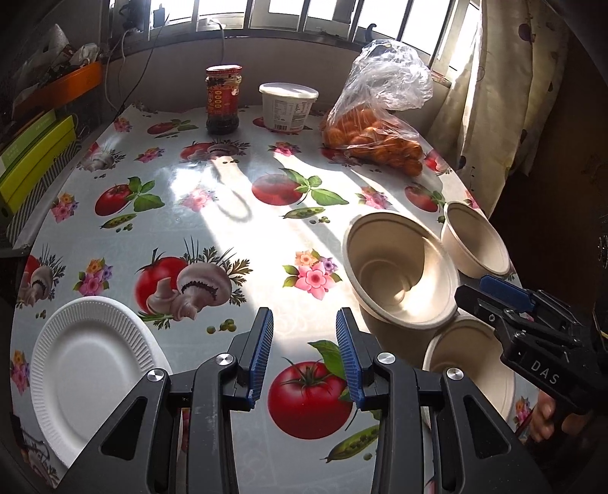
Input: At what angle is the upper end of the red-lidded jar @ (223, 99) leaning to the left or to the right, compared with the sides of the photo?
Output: 1° right
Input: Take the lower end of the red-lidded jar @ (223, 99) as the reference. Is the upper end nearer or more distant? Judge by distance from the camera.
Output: nearer
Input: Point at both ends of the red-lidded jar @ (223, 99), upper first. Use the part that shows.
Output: (224, 65) and (223, 134)
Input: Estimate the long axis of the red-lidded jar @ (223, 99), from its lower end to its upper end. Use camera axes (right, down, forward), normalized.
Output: [0.16, -0.62, -0.76]
